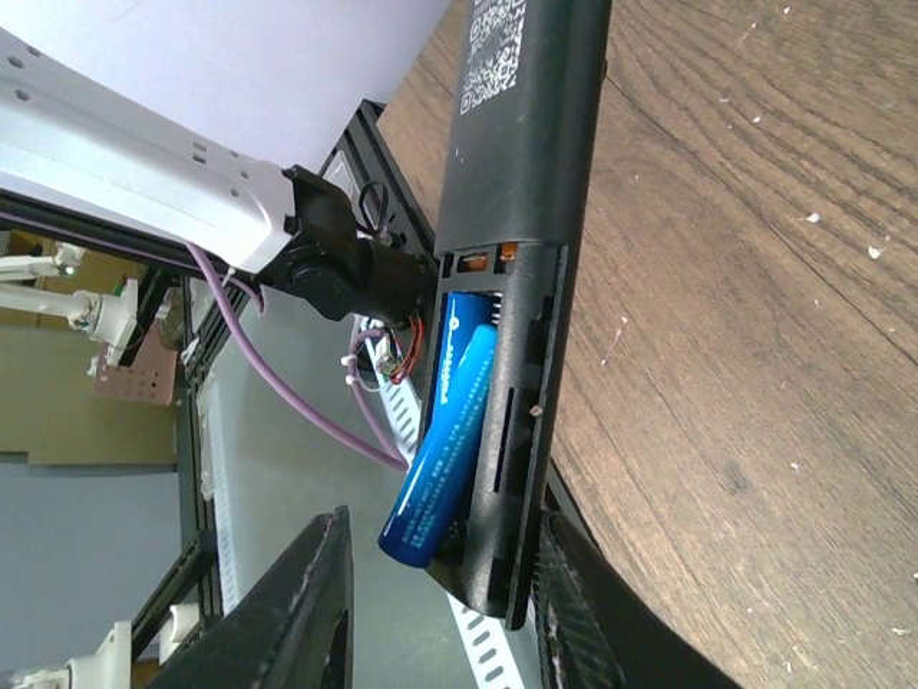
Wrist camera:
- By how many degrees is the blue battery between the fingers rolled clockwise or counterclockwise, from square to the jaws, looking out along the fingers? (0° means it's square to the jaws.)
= 20 deg clockwise
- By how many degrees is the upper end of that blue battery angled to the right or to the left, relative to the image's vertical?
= 18 deg to the right
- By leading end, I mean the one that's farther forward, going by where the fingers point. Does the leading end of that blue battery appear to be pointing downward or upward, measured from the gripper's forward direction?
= upward
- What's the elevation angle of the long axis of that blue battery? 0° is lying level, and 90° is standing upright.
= 3 deg
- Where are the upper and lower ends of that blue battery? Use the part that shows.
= <489, 324> and <410, 566>
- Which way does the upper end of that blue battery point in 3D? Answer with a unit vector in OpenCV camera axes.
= x=0.31, y=-0.95, z=0.02
